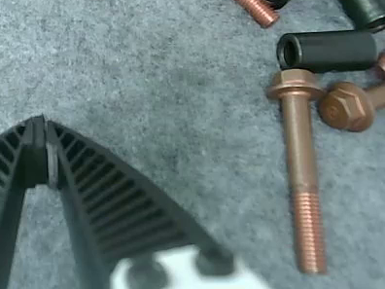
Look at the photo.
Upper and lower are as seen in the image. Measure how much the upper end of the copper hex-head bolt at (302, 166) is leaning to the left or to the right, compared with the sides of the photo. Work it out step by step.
Ends: upper (292, 69); lower (312, 273)
Result: 6° to the left
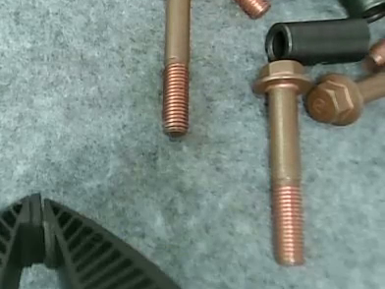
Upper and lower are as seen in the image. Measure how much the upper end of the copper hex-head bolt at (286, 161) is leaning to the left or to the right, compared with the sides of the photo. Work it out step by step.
Ends: upper (282, 60); lower (289, 265)
Result: 2° to the left
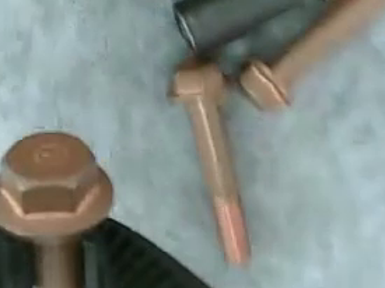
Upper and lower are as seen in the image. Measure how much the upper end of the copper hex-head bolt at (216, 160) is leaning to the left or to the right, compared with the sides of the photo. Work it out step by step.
Ends: upper (194, 60); lower (240, 264)
Result: 13° to the left
